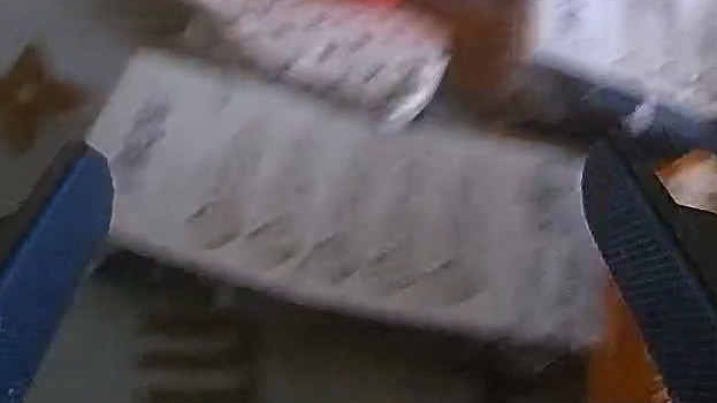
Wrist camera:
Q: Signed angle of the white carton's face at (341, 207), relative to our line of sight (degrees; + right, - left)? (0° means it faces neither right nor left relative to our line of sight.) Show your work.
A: Normal (right, down, forward): x=0.07, y=-0.43, z=-0.90
Result: 3
